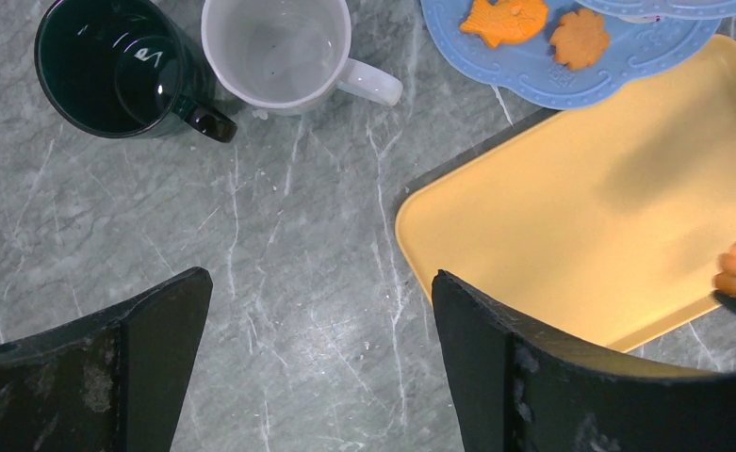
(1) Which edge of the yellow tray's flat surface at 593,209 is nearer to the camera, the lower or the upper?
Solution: the upper edge
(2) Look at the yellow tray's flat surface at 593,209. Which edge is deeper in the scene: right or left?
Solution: the right edge
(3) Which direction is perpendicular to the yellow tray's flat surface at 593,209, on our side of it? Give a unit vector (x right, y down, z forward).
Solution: (0.08, 0.19, -0.98)
